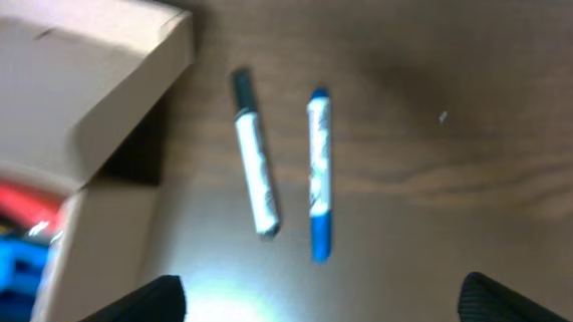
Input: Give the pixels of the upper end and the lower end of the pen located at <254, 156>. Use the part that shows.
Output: <240, 69> and <268, 238>
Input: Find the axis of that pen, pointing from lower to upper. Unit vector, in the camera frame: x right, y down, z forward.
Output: x=-0.17, y=-0.98, z=0.12
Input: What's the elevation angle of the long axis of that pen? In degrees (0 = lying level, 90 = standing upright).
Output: 2°
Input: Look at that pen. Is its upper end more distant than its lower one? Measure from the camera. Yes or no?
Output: yes
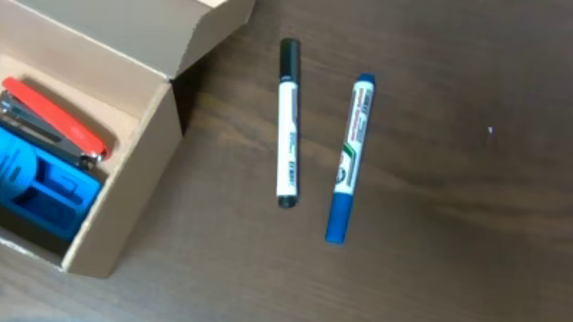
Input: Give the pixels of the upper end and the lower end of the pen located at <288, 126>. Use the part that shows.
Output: <289, 39> and <287, 207>
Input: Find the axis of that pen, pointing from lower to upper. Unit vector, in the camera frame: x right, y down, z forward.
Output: x=0.00, y=-0.94, z=0.34
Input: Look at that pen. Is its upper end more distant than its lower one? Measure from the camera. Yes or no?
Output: yes
